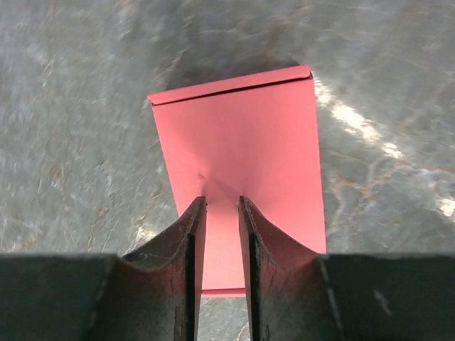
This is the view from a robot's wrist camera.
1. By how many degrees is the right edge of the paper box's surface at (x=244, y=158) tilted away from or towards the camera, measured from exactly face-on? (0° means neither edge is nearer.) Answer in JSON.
{"direction": "towards", "degrees": 4}
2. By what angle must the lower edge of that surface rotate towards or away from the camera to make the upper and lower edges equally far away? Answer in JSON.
{"turn": "towards", "degrees": 18}
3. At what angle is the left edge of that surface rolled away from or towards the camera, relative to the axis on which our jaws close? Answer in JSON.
{"direction": "away", "degrees": 8}
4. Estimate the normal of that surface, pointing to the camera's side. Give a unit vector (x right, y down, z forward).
x=-0.12, y=0.35, z=-0.93
